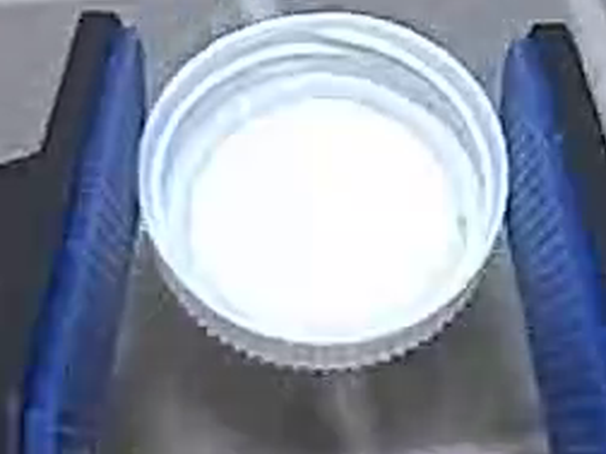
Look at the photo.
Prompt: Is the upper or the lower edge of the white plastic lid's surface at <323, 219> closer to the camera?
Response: the lower edge

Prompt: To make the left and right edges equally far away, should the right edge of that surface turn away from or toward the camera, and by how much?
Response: turn it toward the camera by 1 degree

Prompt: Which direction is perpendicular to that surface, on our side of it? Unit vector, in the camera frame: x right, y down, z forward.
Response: (0.01, -0.32, -0.95)

